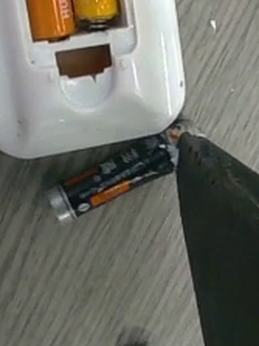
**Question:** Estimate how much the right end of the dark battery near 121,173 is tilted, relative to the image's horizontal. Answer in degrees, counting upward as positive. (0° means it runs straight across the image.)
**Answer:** 27

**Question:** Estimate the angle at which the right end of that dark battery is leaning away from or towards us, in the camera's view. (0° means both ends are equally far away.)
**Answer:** away by 3°

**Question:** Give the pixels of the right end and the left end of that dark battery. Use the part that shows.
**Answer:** 190,137 and 52,209

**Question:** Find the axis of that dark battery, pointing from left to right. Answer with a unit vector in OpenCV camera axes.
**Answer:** [0.89, -0.46, 0.05]

